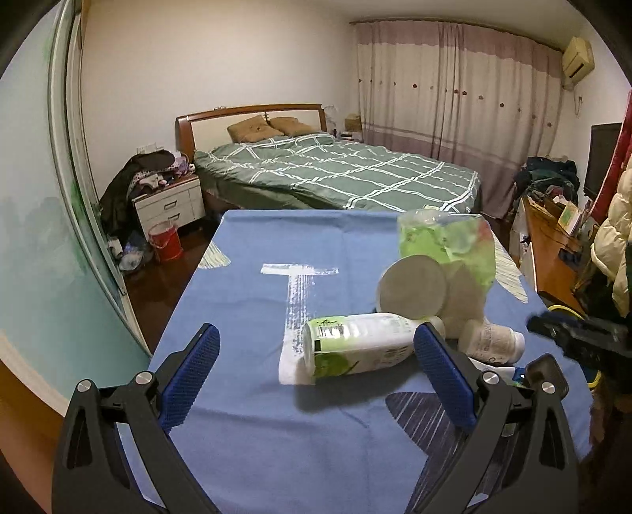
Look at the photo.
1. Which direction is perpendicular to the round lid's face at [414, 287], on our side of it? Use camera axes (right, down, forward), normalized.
[0.04, 0.11, -0.99]
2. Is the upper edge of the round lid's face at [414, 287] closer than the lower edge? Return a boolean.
True
